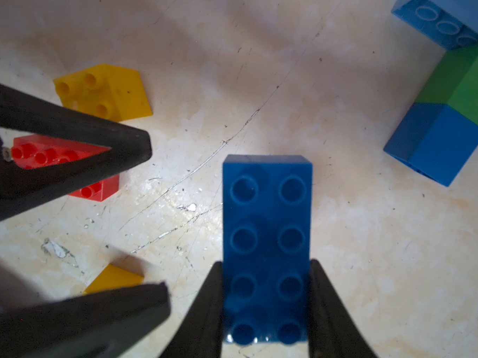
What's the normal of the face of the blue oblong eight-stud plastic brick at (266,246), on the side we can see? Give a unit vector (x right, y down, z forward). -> [-0.07, 0.19, -0.98]
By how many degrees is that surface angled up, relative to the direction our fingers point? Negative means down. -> 23
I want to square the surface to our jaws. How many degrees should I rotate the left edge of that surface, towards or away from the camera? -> Turn it 1° away from the camera
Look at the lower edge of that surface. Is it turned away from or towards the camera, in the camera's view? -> Away from the camera
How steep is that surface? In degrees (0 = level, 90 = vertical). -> 7°
